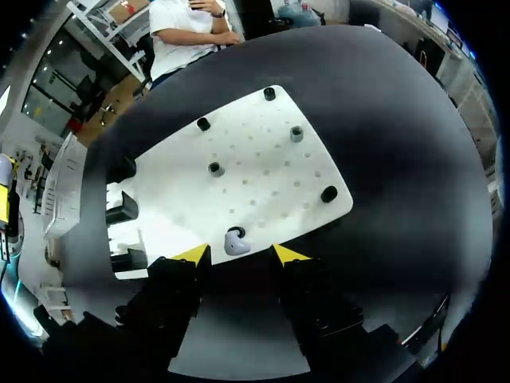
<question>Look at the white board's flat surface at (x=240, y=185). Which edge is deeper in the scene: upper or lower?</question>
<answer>Upper</answer>
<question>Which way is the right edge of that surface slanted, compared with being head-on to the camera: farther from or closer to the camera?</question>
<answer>Closer</answer>
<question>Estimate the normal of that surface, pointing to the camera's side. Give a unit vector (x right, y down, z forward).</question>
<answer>x=-0.20, y=-0.25, z=-0.95</answer>
